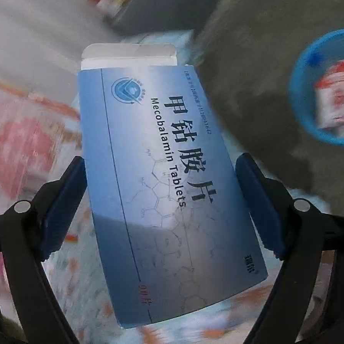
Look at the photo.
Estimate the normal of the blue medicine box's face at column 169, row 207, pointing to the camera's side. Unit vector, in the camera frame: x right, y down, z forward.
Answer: [0.16, -0.35, -0.92]
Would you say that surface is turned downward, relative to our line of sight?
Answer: Nope.
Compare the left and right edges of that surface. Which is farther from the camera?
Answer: Right.
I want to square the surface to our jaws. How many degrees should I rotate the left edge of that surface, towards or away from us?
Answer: Turn it away from us by 7 degrees.
